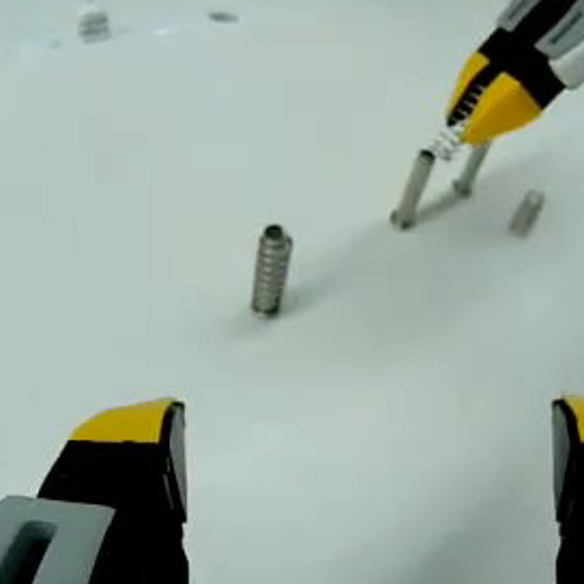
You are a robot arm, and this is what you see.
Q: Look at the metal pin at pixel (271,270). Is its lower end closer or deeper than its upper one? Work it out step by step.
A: Ends: lower (263,316); upper (279,224)
Axis, upper to lower (right, down, forward): (-0.14, 0.61, 0.78)
Result: Deeper.
